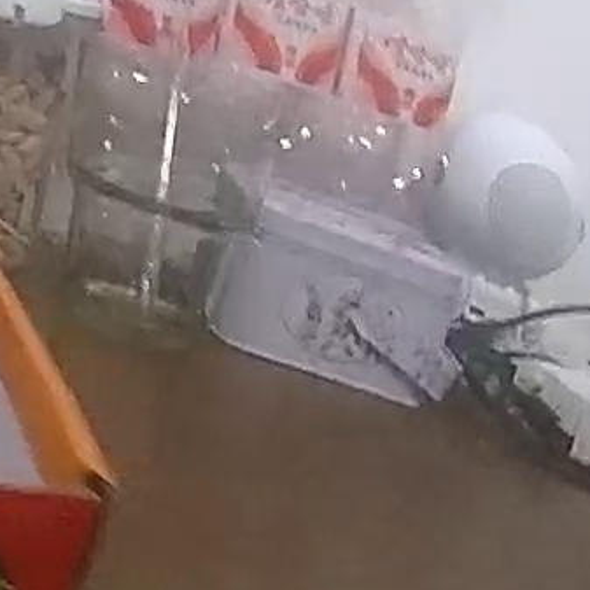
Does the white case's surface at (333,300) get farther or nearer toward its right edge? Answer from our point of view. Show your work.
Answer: Normal (right, down, forward): x=0.25, y=0.22, z=-0.94
Result: farther
